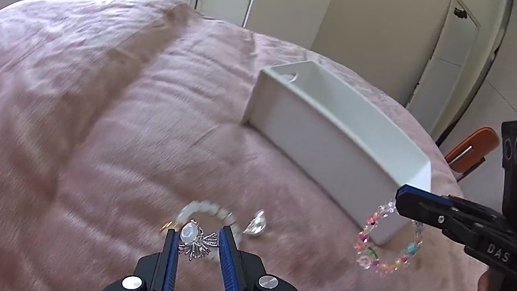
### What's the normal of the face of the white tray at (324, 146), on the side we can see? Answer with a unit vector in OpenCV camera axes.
(-0.62, 0.43, -0.65)

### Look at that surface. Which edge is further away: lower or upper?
The lower edge

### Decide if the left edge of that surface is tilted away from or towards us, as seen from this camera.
Away from us

